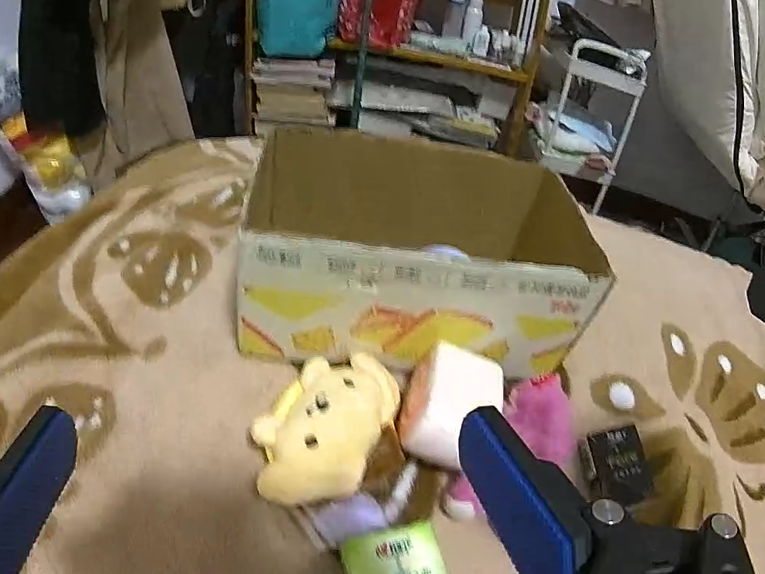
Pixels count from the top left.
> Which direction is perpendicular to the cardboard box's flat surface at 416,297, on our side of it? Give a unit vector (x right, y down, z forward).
(0.06, 0.71, -0.70)
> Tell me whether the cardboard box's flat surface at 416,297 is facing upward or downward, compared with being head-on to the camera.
Downward.
